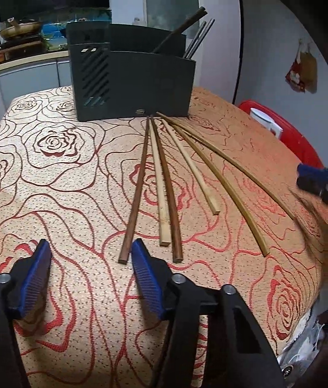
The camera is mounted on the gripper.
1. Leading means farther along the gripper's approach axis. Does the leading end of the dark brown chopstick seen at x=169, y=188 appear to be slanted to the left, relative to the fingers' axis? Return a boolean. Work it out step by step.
Ends: upper x=151, y=116; lower x=178, y=262
Axis, lower to upper (right, down, forward): [-0.11, -0.71, 0.70]
Fingers: [-0.39, -0.24, 0.89]
Result: false
